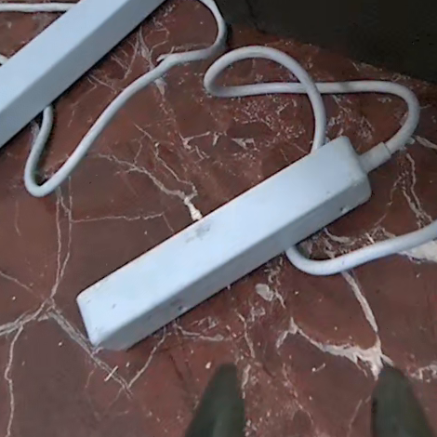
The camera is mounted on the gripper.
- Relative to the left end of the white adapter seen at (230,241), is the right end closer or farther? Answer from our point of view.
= closer
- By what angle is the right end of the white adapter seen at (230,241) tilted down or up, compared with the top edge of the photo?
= 33 degrees up
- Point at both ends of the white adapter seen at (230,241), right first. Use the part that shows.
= (358,159) and (86,334)
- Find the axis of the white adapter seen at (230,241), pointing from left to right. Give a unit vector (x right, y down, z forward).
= x=0.86, y=-0.49, z=-0.14
